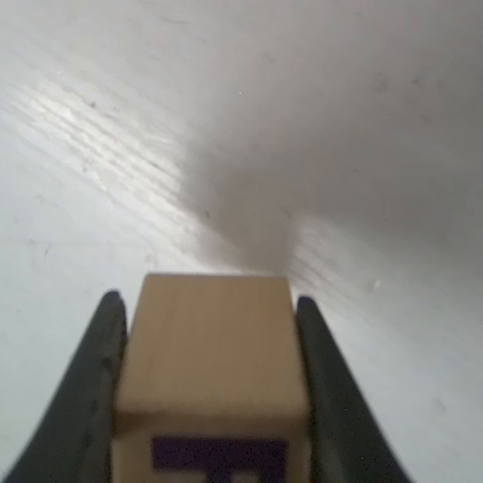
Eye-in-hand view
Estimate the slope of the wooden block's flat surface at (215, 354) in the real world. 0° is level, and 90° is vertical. 85°.
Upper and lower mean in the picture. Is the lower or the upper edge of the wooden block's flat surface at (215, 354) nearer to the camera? The lower edge.
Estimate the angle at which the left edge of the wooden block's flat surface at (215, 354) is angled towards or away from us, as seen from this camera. Towards us by 1°.
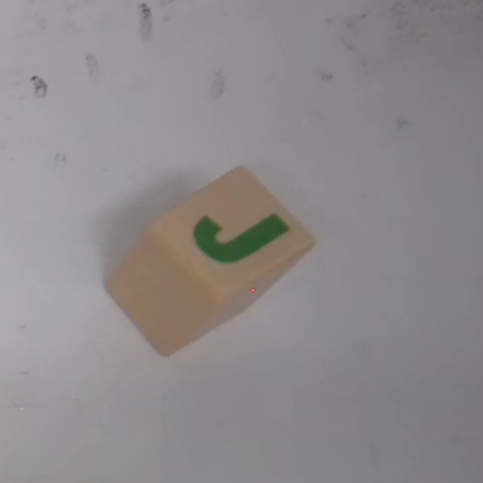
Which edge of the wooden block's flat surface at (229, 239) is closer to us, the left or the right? The left edge.
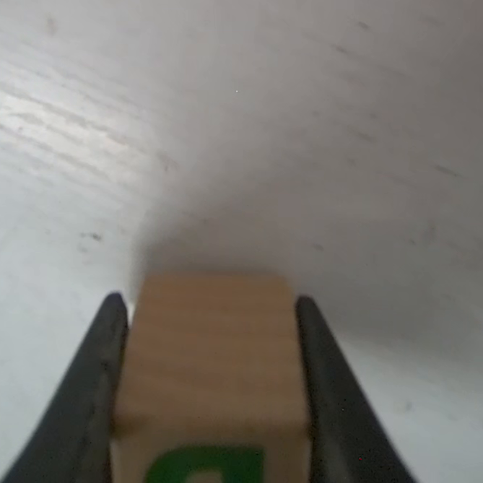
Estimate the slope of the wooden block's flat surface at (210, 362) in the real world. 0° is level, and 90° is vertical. 85°.
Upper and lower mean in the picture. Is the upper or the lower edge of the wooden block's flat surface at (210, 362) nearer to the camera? The lower edge.
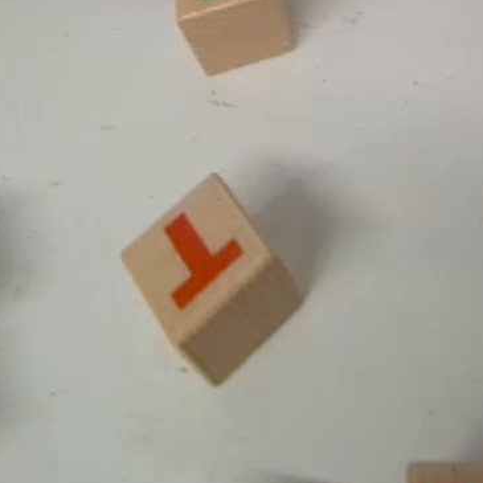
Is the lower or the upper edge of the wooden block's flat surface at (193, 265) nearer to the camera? The lower edge.
